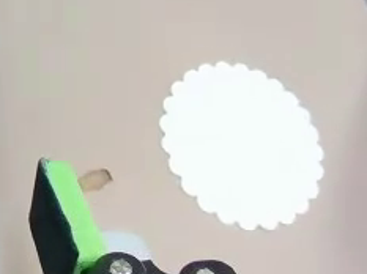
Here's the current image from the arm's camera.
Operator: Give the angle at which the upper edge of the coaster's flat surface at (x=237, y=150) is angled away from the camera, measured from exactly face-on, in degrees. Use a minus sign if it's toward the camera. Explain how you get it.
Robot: Normal (right, down, forward): (0.35, -0.52, -0.78)
Result: 34
